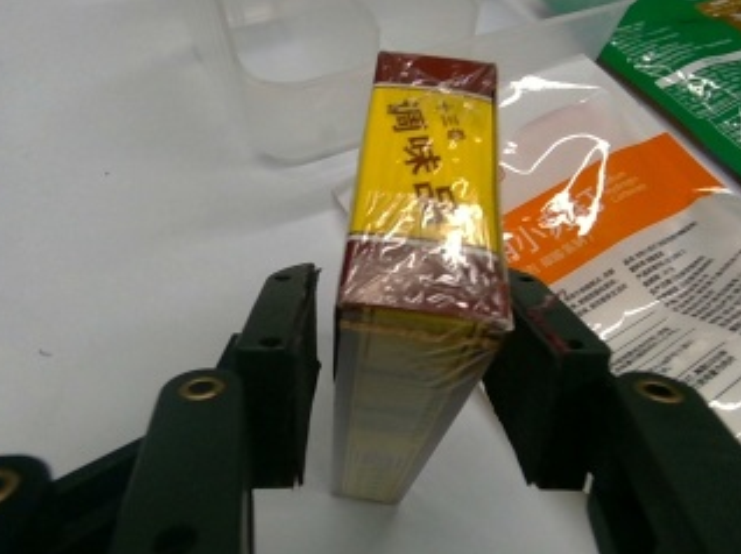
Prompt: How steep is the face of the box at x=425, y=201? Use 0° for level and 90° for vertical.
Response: 2 degrees.

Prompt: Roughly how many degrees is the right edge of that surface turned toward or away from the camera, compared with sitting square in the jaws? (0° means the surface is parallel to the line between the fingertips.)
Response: 4 degrees away from the camera.

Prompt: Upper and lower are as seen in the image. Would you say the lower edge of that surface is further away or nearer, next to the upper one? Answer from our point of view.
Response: Nearer.

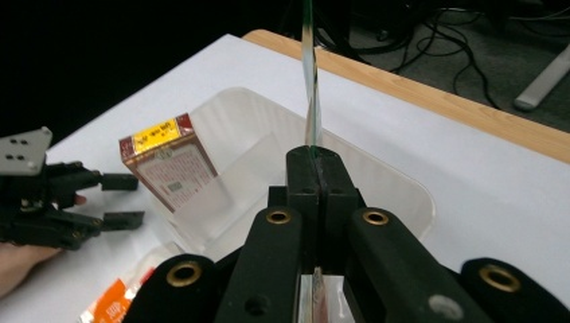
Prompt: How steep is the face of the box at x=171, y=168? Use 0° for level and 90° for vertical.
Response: 86 degrees.

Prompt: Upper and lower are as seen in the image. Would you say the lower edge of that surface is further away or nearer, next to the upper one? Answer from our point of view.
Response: Further away.

